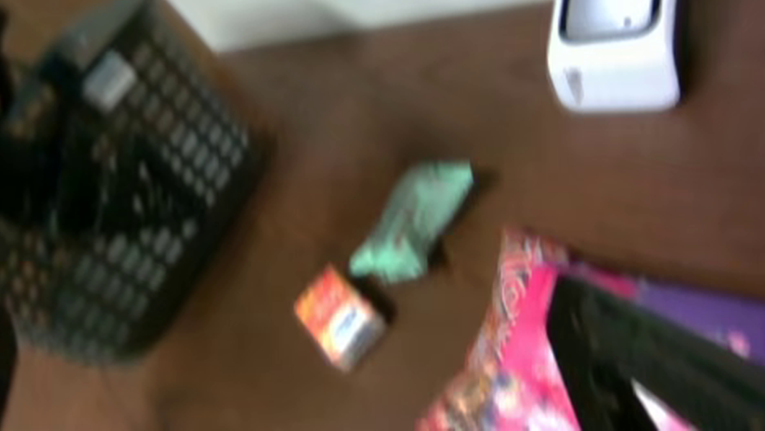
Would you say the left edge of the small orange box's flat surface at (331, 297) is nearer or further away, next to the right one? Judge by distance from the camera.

further away

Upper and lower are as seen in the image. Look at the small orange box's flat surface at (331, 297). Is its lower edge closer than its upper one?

yes

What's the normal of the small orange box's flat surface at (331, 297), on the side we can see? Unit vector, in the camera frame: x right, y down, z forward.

(-0.52, -0.49, -0.70)

